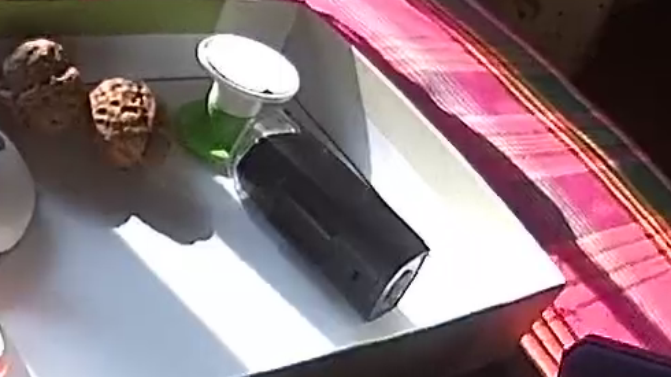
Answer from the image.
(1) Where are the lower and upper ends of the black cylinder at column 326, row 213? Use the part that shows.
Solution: column 403, row 297 and column 246, row 132
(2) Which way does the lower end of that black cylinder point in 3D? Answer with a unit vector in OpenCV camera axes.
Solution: (0.66, 0.66, -0.35)
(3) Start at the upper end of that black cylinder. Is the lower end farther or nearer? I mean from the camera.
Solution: nearer
